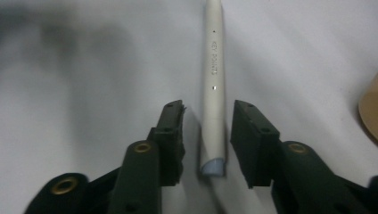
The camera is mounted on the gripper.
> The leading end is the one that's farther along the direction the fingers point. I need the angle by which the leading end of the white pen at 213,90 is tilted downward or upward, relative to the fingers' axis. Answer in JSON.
{"direction": "up", "degrees": 43}
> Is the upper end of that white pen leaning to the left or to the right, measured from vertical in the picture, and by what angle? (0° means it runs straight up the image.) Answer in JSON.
{"direction": "none", "degrees": 0}
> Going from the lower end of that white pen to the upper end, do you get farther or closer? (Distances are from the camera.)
Farther.
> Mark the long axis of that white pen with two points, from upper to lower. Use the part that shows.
214,0 and 213,175
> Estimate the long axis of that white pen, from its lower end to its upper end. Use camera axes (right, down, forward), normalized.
[0.07, -0.87, 0.48]
